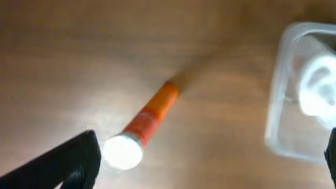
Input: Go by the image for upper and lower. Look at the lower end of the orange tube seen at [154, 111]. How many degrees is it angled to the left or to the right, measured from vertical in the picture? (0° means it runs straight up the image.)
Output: 38 degrees left
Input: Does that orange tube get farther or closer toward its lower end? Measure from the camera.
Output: closer
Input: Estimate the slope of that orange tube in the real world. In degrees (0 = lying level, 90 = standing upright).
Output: 89 degrees
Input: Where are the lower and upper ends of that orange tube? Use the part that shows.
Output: [132, 139] and [175, 85]
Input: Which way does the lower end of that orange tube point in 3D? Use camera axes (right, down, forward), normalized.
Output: [-0.31, 0.41, -0.86]
